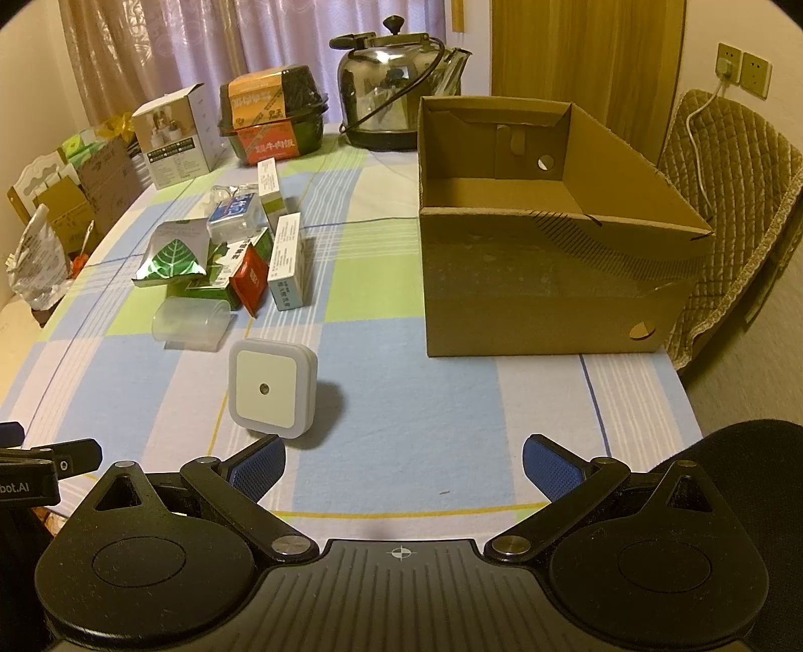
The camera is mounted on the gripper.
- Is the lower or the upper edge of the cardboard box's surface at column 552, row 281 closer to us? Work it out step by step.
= Normal (right, down, forward): x=-0.06, y=0.72, z=-0.69
Result: the upper edge
